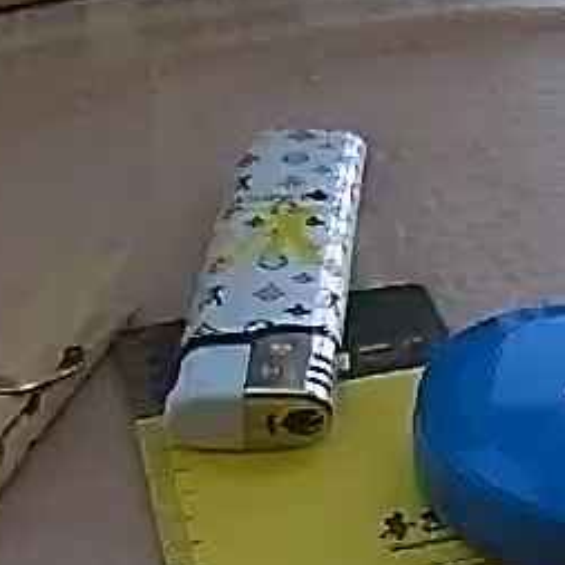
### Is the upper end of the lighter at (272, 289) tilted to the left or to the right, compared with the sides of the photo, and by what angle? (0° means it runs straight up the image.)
13 degrees right

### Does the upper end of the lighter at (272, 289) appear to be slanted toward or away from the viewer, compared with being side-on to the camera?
away

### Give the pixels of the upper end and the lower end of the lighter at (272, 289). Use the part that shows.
(313, 123) and (237, 457)

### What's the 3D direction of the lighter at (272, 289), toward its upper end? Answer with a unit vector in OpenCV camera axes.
[0.10, -0.57, 0.82]

